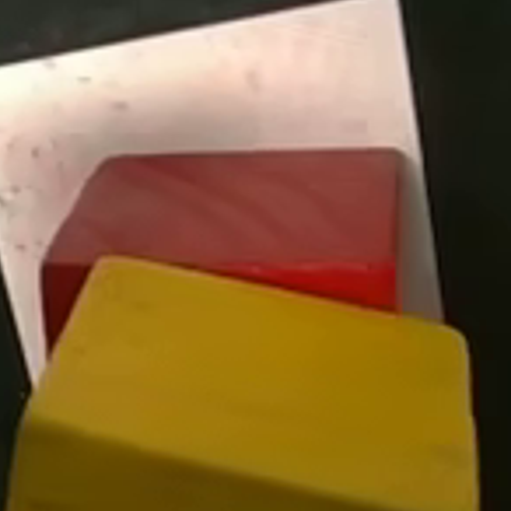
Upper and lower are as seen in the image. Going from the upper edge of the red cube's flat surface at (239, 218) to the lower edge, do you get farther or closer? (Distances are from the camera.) closer
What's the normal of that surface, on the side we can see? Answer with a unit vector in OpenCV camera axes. x=-0.05, y=-0.92, z=-0.40
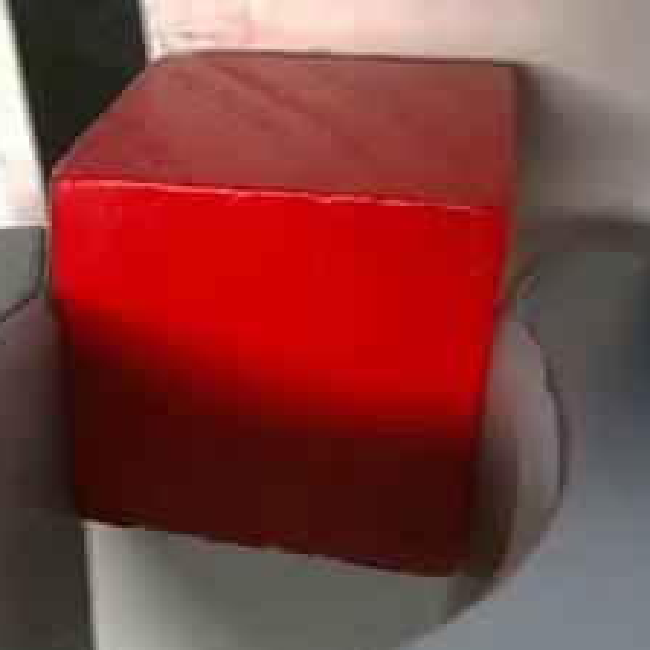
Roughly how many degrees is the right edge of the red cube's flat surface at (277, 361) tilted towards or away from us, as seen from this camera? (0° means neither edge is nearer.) 8° towards
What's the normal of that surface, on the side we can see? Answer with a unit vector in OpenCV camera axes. x=-0.09, y=0.41, z=-0.91
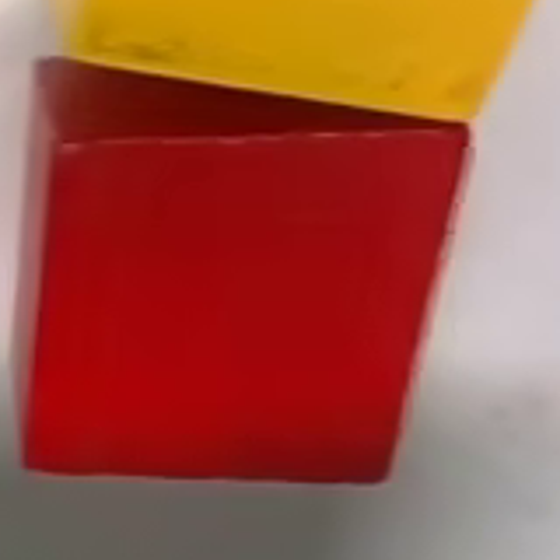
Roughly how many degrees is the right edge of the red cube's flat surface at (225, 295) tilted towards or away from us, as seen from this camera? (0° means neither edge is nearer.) 13° away
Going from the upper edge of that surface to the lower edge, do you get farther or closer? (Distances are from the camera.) farther
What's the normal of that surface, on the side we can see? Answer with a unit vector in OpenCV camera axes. x=0.23, y=0.37, z=-0.90
